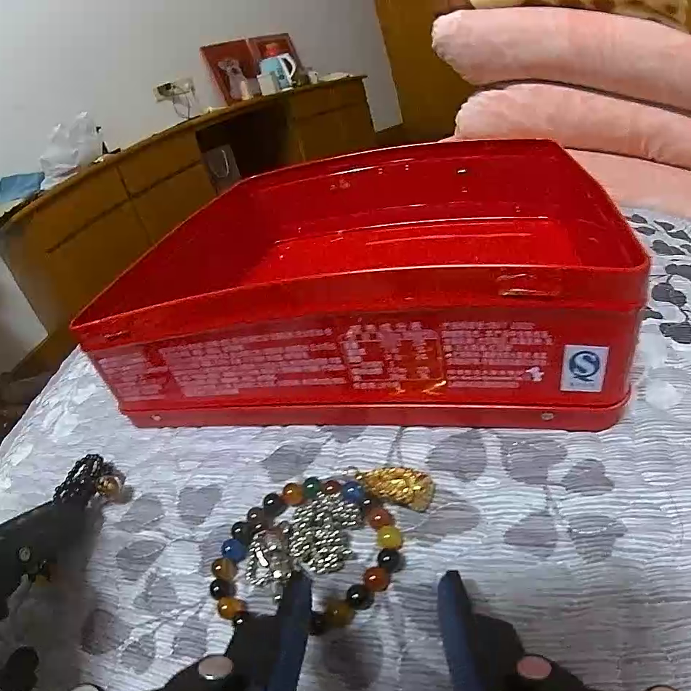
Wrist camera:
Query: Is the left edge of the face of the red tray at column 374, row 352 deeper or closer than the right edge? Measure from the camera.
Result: deeper
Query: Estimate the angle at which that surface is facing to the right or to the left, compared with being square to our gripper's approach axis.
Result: 14° to the left
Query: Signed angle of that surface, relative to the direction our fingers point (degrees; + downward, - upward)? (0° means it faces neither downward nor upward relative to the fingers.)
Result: 39
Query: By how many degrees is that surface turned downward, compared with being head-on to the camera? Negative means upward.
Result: 38
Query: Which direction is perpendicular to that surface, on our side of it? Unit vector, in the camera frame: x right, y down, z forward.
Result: (-0.24, 0.59, -0.77)
